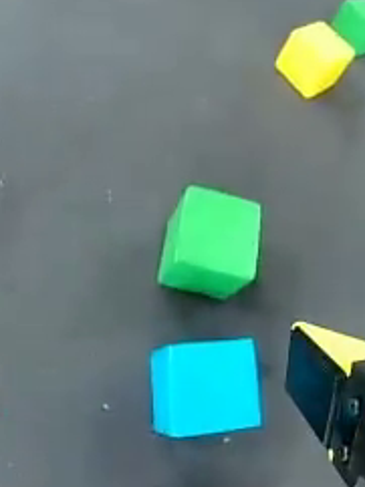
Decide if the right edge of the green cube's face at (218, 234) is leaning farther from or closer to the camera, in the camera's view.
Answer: Farther
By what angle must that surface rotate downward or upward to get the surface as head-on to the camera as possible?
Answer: Turn it 24° down
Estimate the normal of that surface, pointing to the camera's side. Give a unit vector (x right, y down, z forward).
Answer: (0.24, -0.36, -0.90)
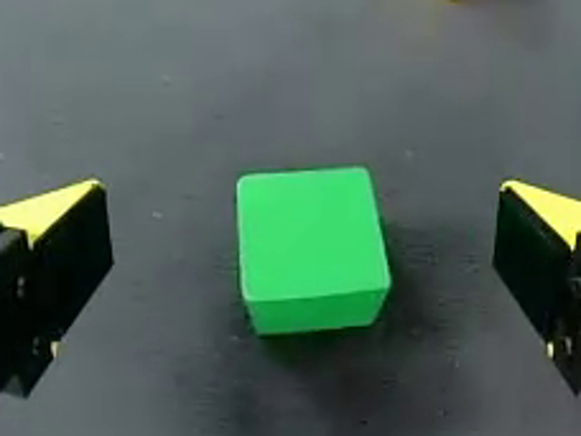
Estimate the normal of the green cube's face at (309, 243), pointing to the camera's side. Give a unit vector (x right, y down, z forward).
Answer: (-0.04, -0.45, -0.89)
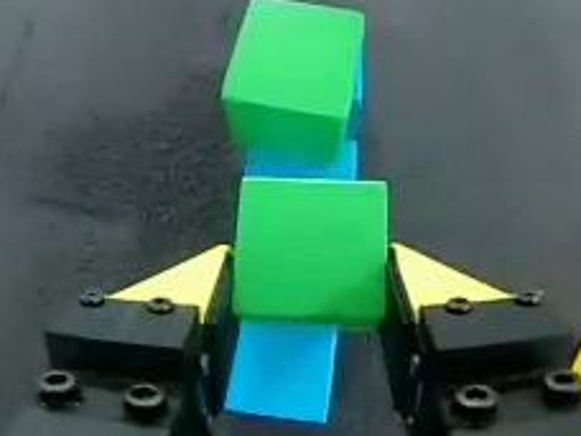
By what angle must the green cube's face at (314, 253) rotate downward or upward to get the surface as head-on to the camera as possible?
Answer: Turn it 11° down
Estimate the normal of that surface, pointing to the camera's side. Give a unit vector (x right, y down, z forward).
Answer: (-0.03, -0.26, -0.97)
